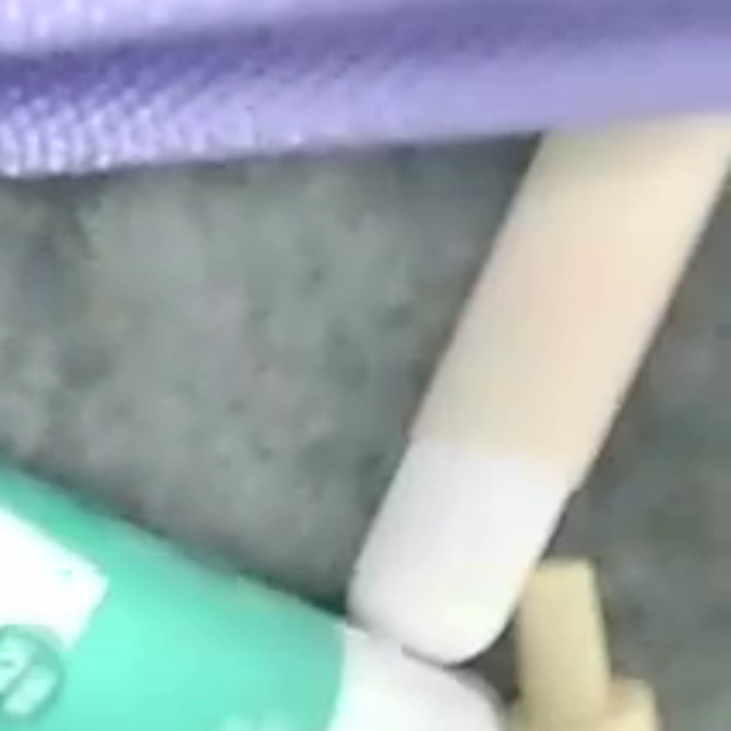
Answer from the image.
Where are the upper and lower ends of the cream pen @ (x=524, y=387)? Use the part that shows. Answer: (x=652, y=96) and (x=405, y=649)
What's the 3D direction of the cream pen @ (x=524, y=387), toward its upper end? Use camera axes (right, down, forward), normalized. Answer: [0.34, -0.93, 0.15]
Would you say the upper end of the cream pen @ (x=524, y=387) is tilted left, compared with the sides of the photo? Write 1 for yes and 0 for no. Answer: 0
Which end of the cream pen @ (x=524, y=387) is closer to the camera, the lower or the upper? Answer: lower
